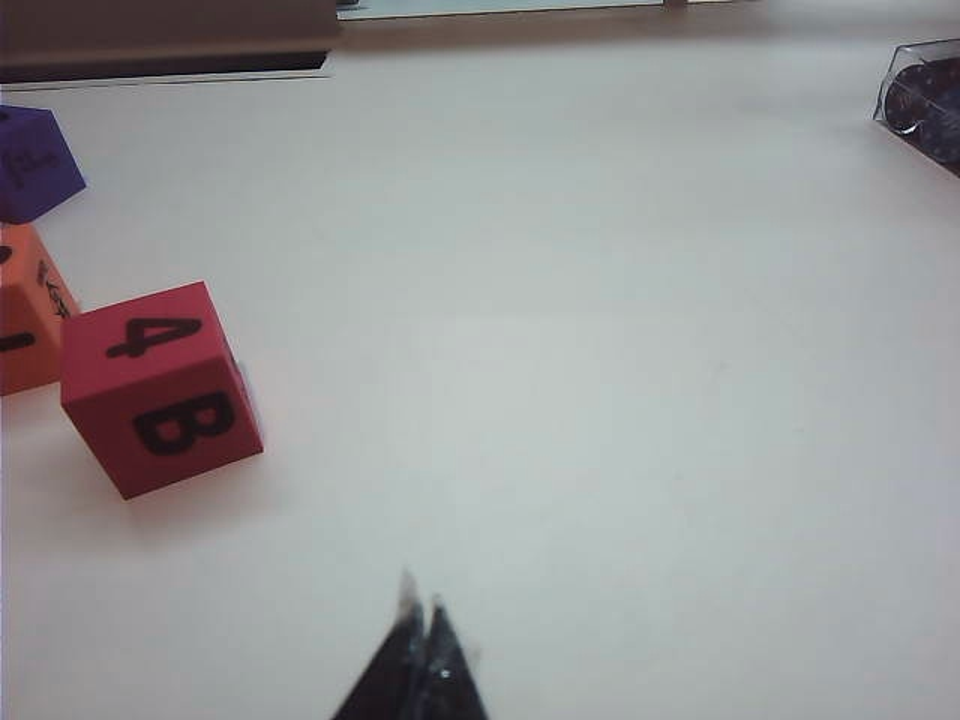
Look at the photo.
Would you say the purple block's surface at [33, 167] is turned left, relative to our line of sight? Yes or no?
no
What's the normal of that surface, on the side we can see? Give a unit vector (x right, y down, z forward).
x=0.93, y=0.19, z=-0.31
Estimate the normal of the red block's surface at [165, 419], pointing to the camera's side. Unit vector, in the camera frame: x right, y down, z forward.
x=0.42, y=0.56, z=-0.71
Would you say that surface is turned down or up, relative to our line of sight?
down
